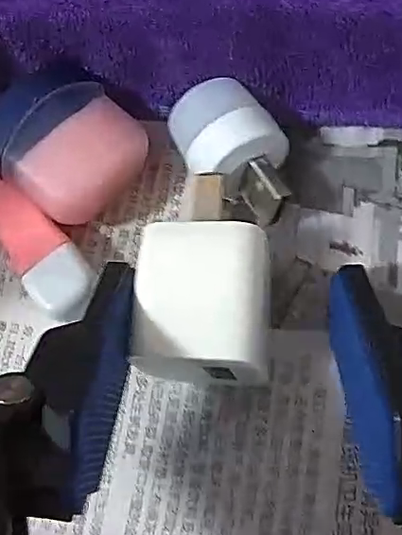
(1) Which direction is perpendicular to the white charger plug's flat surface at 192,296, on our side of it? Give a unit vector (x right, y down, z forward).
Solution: x=-0.21, y=-0.30, z=-0.93
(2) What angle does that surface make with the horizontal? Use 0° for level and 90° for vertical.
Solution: 3°
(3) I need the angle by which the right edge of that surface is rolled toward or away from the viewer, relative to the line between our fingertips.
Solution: 9° toward
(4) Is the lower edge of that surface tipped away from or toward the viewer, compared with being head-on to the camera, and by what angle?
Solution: 15° toward
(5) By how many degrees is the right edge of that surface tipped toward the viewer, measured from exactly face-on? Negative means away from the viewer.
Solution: 13
